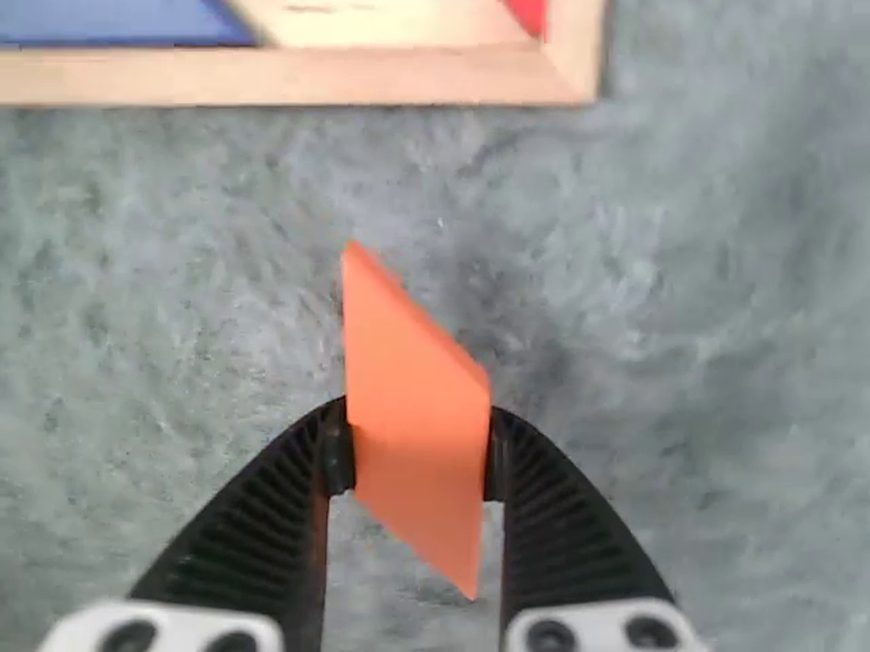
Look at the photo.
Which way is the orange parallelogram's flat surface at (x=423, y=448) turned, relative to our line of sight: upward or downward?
Down

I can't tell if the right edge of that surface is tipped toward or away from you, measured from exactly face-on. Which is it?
Toward

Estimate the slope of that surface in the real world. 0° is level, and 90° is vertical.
12°

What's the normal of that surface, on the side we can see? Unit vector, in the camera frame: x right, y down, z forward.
[-0.20, 0.40, -0.89]

